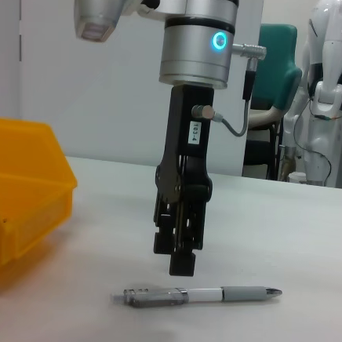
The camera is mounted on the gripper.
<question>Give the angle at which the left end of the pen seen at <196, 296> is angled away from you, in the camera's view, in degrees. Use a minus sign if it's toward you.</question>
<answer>-14</answer>
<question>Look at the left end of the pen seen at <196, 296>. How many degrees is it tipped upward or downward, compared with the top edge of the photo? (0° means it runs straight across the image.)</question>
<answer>down by 2°</answer>
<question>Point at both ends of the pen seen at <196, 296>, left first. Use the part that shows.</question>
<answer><113, 299> and <282, 293></answer>
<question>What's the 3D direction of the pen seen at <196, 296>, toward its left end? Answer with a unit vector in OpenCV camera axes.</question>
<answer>x=-0.98, y=0.00, z=-0.20</answer>
